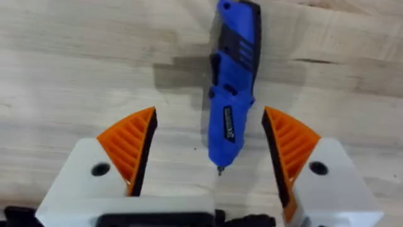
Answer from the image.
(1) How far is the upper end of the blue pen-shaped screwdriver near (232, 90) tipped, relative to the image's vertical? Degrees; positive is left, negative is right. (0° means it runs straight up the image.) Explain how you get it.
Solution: Ends: upper (244, 0); lower (220, 173)
Result: -8
